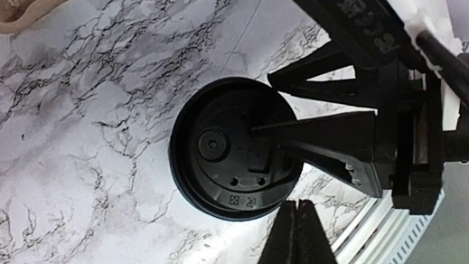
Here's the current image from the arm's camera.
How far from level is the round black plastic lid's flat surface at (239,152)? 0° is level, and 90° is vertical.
2°.
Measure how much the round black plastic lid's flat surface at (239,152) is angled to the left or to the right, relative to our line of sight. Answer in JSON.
{"direction": "right", "degrees": 19}
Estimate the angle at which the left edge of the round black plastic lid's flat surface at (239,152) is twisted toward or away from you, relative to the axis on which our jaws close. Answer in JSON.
{"direction": "toward", "degrees": 30}
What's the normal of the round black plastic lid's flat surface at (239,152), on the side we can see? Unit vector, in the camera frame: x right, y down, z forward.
[0.31, -0.05, -0.95]
